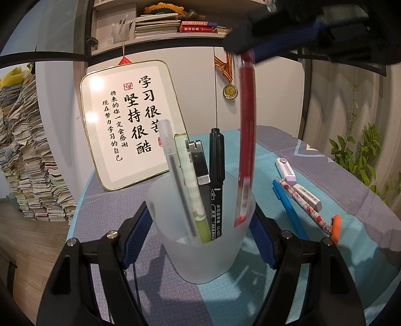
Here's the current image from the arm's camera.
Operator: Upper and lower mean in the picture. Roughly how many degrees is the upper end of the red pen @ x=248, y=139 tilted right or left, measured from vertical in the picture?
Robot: 2° right
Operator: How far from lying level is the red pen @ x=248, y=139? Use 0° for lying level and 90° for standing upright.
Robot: 74°
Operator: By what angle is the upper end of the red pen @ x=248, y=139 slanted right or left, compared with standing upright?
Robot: 4° left
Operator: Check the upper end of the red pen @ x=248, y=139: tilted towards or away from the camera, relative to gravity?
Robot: Away from the camera
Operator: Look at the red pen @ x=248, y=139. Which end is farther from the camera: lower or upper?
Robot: The lower end
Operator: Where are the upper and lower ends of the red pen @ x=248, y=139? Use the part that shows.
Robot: x=245, y=50 and x=240, y=228
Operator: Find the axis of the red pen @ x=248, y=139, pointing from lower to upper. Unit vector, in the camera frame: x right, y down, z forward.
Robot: [-0.02, -0.96, -0.27]
